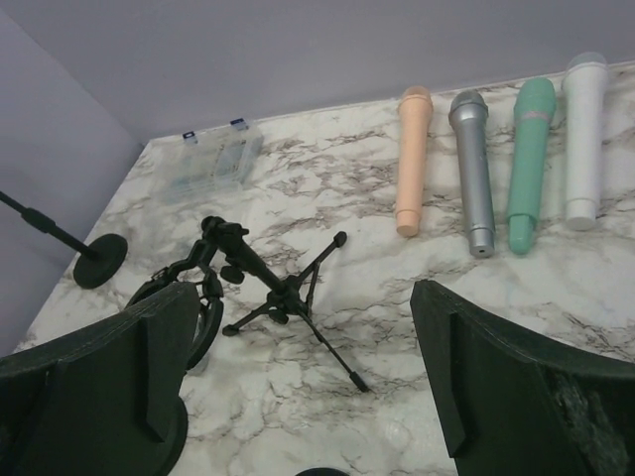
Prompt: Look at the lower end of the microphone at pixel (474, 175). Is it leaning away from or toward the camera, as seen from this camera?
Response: Toward.

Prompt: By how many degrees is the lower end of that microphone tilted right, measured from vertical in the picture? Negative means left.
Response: 5

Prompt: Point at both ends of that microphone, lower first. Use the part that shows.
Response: (482, 257) and (466, 90)

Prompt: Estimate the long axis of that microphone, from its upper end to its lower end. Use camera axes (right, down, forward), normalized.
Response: x=-0.12, y=0.87, z=-0.48

